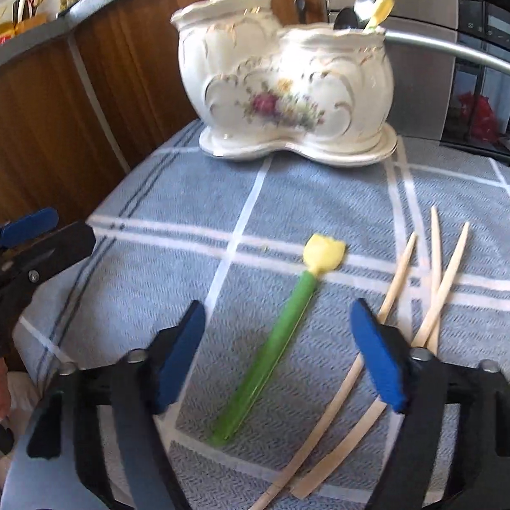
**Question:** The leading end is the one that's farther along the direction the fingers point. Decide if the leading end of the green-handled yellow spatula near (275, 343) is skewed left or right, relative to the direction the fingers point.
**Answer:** right

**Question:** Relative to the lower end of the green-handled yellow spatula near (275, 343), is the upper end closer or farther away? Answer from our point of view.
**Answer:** farther away

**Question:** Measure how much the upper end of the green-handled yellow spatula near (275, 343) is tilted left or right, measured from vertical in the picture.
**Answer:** 29° right

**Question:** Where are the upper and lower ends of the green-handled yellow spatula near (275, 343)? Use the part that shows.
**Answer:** (330, 236) and (214, 445)

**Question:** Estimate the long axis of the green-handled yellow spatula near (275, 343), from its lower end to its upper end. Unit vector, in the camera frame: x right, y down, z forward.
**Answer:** [0.50, -0.74, 0.44]

